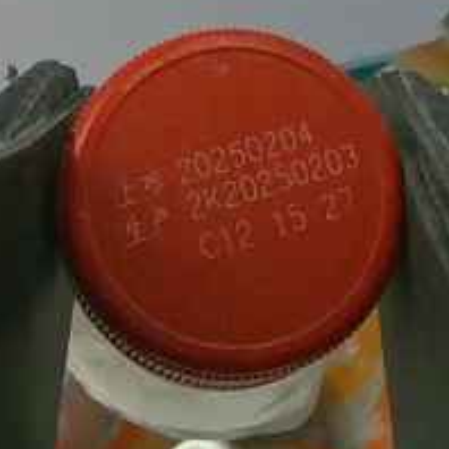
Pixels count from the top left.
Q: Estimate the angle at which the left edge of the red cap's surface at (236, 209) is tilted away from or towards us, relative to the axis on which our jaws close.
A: Towards us by 3 degrees
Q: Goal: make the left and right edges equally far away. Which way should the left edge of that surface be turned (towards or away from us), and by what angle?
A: Turn it away from us by 3 degrees
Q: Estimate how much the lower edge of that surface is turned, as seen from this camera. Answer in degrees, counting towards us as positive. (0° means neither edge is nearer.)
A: 6
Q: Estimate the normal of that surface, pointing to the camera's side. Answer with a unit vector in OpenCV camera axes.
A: x=0.04, y=-0.08, z=-1.00
